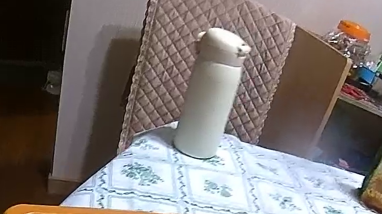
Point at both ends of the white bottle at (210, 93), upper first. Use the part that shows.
(227, 30) and (192, 156)
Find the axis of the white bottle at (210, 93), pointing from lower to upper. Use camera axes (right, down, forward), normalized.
x=0.25, y=-0.91, z=-0.34
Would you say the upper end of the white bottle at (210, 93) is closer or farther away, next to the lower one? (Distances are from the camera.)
closer
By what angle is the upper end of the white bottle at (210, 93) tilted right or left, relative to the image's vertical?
right by 16 degrees
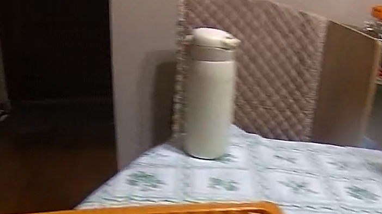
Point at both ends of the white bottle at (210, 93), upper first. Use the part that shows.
(214, 28) and (205, 158)
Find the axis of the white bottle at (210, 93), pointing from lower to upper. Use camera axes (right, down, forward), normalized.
x=0.06, y=-0.95, z=-0.32
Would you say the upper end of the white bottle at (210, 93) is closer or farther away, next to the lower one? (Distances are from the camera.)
closer
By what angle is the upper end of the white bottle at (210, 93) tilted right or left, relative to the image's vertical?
right by 4 degrees
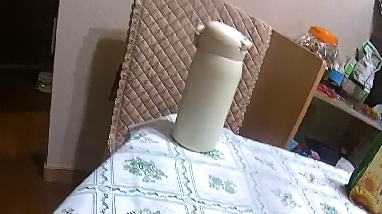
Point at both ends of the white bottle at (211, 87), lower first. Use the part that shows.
(192, 150) and (229, 25)
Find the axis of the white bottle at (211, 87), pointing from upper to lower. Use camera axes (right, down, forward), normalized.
x=-0.27, y=0.90, z=0.34
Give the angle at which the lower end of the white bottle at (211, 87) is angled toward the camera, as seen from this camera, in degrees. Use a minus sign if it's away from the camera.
-16
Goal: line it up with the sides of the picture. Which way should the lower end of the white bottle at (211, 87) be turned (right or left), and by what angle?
turn it right by 16 degrees
